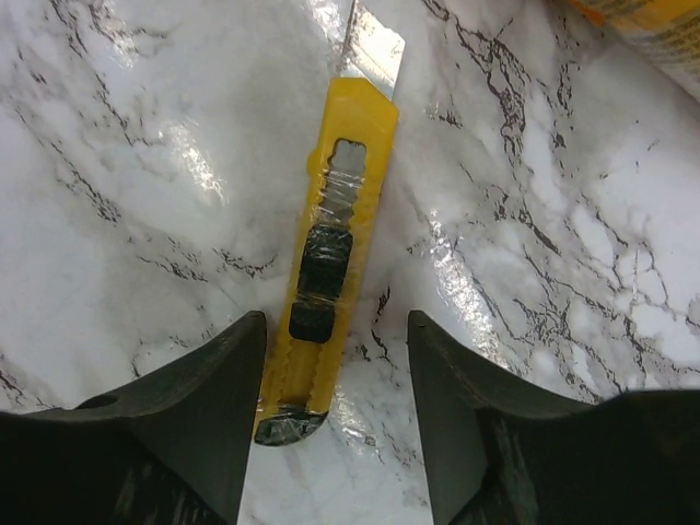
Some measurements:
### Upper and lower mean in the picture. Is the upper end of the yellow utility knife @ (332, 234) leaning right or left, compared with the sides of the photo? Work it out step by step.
Ends: upper (381, 8); lower (286, 448)
Result: right

